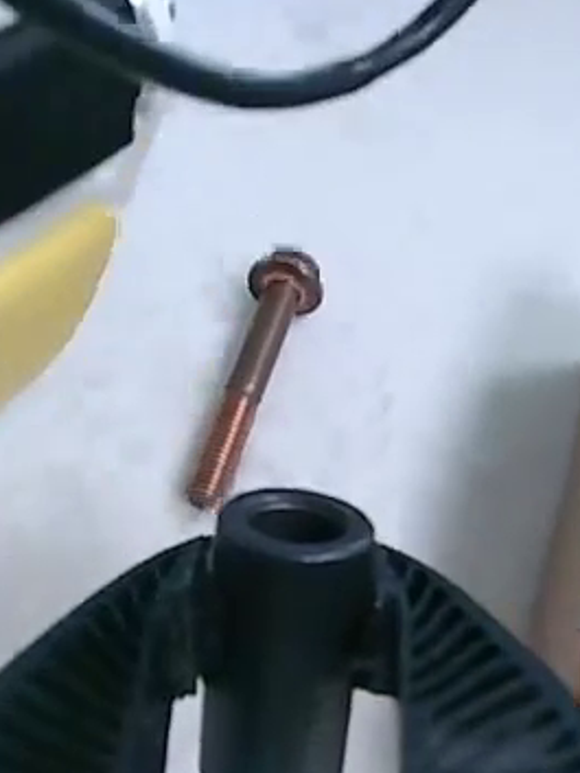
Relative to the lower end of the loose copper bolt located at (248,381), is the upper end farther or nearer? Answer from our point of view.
Farther
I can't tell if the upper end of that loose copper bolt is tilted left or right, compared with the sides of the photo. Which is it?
Right
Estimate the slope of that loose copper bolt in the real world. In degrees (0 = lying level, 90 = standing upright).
2 degrees
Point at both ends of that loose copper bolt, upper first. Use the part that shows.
(298,251) and (199,509)
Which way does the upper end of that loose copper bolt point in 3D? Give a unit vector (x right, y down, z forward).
[0.25, -0.73, 0.64]
